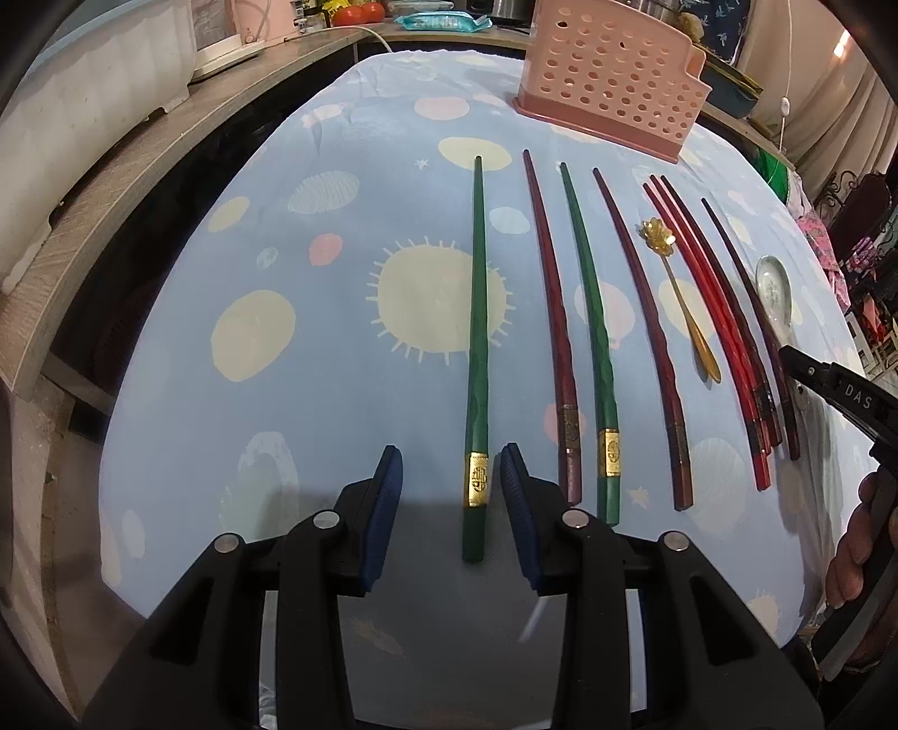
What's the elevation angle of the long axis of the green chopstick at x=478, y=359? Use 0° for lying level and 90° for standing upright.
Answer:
1 degree.
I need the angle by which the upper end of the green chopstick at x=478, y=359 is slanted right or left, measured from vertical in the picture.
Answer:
1 degree right.
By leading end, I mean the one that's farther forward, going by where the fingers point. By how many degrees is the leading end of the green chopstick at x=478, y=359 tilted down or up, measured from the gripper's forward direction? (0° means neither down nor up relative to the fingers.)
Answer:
48 degrees up.
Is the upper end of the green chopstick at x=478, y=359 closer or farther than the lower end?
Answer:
Farther.
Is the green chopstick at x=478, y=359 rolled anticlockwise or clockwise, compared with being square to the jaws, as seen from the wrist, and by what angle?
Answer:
4 degrees clockwise.
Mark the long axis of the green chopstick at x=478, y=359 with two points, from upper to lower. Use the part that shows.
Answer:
x=477, y=156 and x=472, y=563
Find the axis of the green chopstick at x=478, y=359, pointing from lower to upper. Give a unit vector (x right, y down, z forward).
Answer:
x=0.05, y=-0.89, z=0.45
